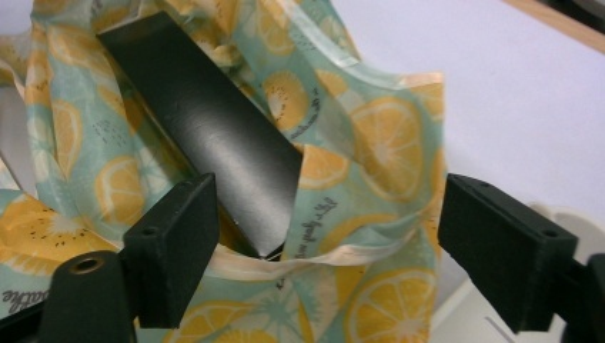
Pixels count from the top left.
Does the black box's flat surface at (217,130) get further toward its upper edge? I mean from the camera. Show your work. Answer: Normal (right, down, forward): x=0.02, y=-0.49, z=-0.87
Result: yep
